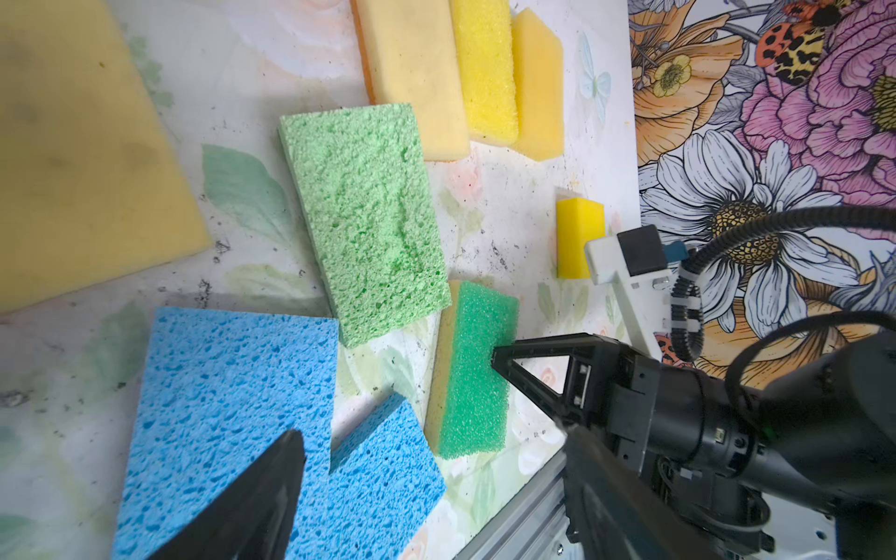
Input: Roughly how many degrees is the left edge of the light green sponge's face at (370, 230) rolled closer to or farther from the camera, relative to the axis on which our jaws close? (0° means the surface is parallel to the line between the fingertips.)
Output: Closer to the camera by 28°.
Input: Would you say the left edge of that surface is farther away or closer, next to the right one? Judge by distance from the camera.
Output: Closer.
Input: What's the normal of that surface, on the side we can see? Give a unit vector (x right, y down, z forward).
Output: x=0.51, y=0.14, z=-0.85
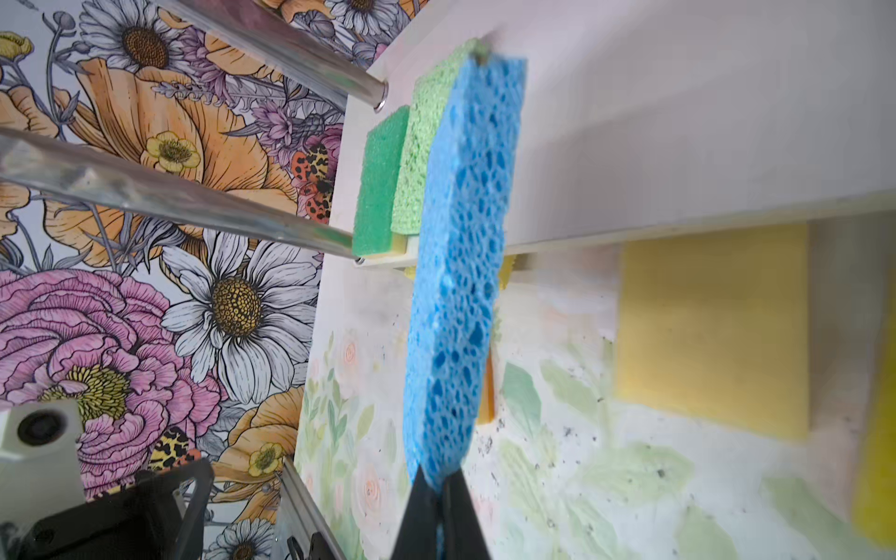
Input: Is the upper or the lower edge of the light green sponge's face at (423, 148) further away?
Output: The upper edge.
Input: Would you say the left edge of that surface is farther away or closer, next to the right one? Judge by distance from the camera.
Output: Farther away.
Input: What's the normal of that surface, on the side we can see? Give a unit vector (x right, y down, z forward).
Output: x=-0.75, y=-0.15, z=-0.64
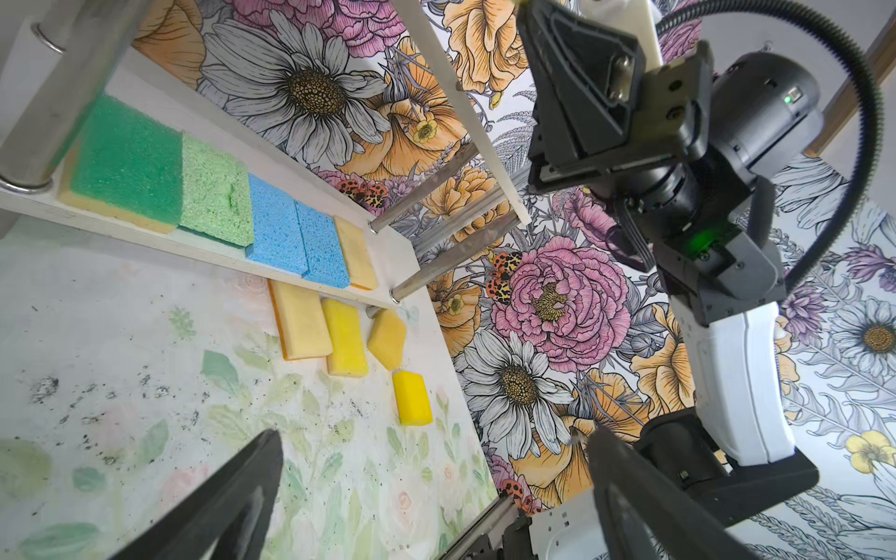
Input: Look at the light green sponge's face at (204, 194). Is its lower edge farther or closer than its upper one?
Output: Closer.
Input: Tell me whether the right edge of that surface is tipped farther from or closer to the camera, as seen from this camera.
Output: Farther from the camera.
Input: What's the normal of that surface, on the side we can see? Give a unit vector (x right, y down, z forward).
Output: x=0.82, y=-0.49, z=-0.29
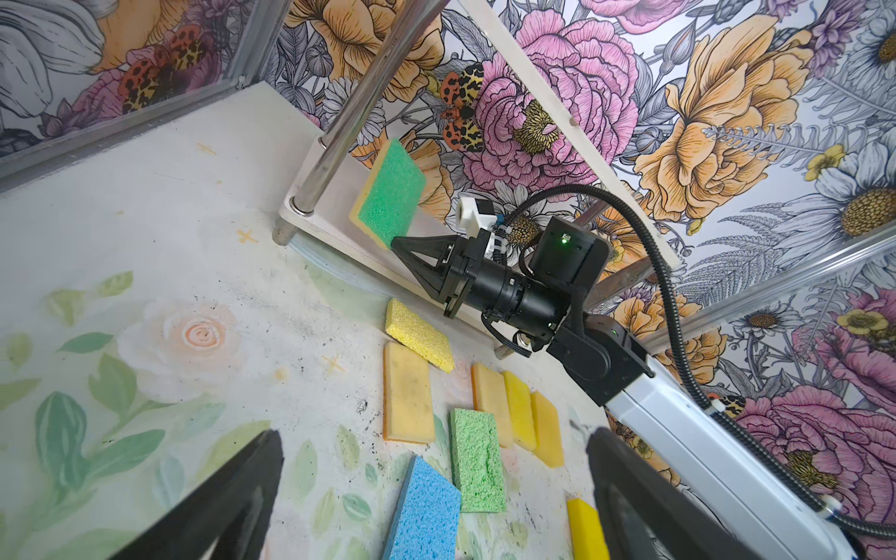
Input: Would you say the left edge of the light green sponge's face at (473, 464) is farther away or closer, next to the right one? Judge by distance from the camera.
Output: Closer.
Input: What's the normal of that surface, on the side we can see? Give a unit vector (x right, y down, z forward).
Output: x=0.49, y=-0.56, z=-0.66
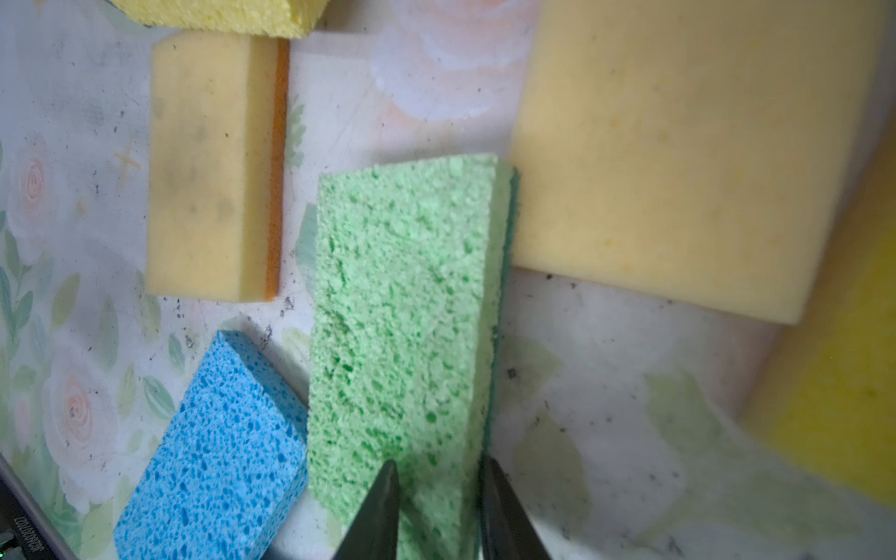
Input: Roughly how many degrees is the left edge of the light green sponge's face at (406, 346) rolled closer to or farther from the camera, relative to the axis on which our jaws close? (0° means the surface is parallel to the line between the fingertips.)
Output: Farther from the camera by 36°.
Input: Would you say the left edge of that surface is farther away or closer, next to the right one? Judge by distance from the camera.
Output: Farther away.
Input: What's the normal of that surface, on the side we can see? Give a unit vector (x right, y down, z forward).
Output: x=-0.56, y=0.01, z=-0.83
